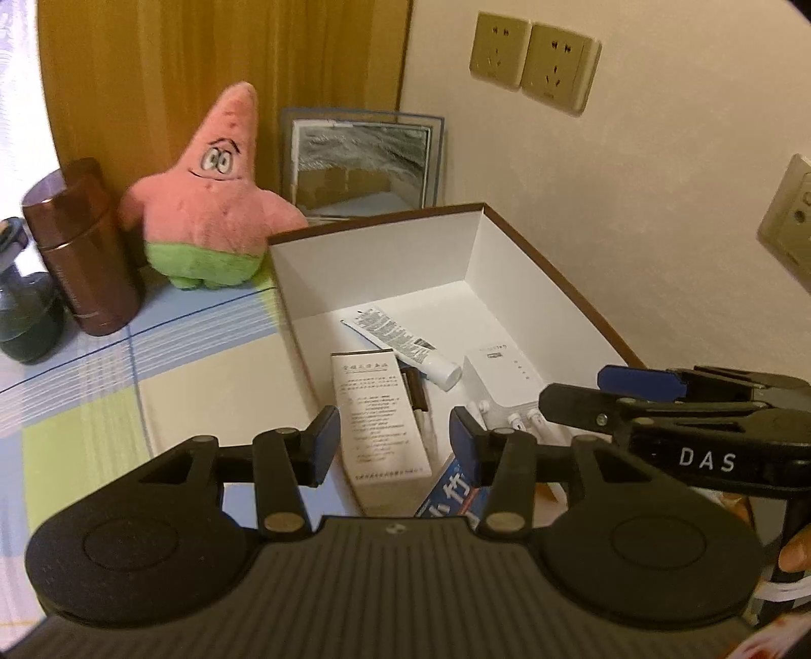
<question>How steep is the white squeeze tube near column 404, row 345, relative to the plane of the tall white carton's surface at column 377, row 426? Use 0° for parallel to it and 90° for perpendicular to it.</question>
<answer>1 deg</answer>
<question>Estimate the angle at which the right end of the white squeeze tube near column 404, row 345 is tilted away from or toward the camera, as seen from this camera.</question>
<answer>35 deg toward the camera</answer>
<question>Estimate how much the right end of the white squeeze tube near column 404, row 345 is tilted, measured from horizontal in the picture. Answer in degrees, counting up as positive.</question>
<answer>-37</answer>
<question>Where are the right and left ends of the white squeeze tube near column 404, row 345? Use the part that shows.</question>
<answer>column 456, row 384 and column 352, row 305</answer>
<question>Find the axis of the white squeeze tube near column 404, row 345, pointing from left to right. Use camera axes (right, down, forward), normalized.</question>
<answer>x=0.67, y=0.48, z=-0.57</answer>
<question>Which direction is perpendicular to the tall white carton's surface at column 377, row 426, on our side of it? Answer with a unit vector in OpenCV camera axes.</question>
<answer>x=0.07, y=-0.82, z=-0.57</answer>
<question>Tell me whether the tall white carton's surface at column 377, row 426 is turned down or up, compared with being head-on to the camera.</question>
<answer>Up</answer>
